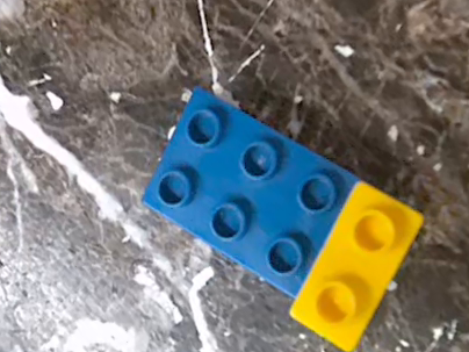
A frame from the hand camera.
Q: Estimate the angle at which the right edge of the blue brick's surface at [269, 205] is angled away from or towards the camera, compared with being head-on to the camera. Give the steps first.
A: Normal (right, down, forward): x=-0.22, y=-0.06, z=-0.97
Result: 10 degrees towards the camera
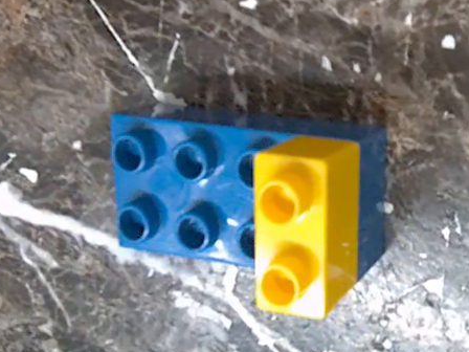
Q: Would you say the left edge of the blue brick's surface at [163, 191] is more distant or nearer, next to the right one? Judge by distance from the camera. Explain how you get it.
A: Normal (right, down, forward): x=-0.49, y=0.19, z=-0.85
Result: More distant
